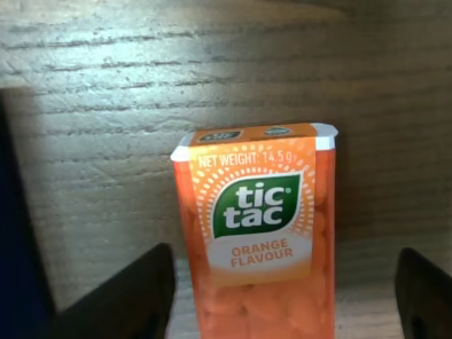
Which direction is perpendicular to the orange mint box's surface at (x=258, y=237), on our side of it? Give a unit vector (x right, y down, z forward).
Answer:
(-0.07, 0.32, -0.95)
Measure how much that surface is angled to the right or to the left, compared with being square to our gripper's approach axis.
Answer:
Right by 8°.
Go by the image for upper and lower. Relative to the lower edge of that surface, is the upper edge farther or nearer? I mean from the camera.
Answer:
Nearer.
